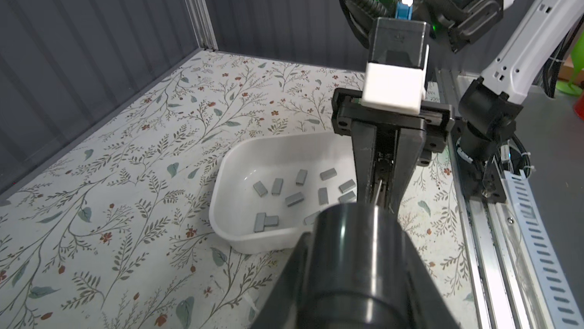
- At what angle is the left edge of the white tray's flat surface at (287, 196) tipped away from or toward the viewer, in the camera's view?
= away from the viewer by 8°
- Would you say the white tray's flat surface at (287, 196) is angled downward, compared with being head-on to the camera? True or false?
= false
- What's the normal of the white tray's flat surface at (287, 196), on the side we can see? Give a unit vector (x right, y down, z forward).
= [-0.10, -0.62, -0.78]
